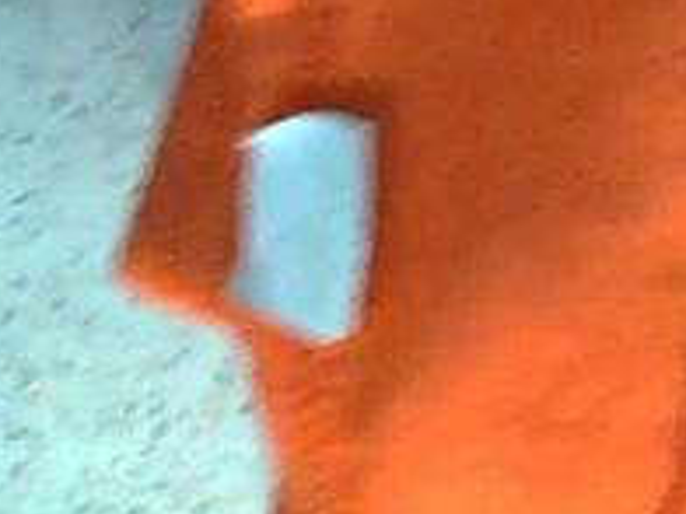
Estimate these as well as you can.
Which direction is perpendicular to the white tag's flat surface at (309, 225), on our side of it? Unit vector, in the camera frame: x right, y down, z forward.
x=-0.62, y=0.11, z=-0.78
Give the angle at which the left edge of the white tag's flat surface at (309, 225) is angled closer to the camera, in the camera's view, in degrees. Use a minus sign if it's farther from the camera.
-40
